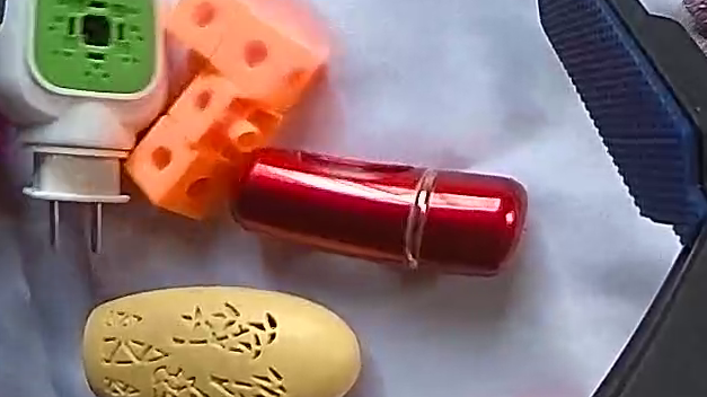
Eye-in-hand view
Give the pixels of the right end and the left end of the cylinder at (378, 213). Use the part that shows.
(523, 232) and (235, 180)
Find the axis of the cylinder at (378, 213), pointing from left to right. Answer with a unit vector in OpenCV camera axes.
(0.93, 0.21, -0.30)
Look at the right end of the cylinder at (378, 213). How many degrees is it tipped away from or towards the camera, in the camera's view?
16 degrees towards the camera
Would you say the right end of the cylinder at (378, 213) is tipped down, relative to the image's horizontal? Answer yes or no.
yes
